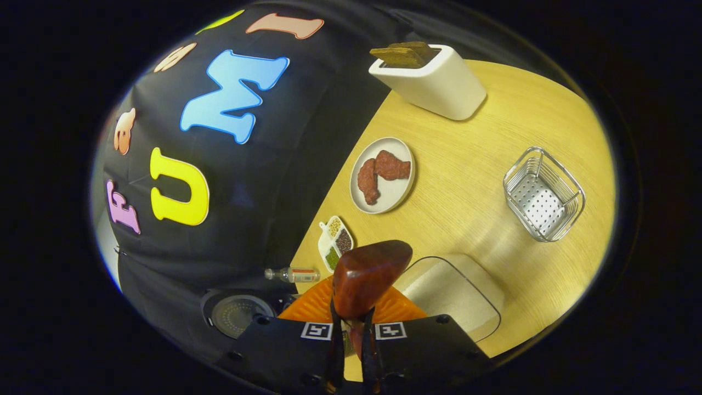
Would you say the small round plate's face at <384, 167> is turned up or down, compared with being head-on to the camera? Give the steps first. Normal (right, down, forward): (-0.77, -0.18, -0.61)
Result: Up
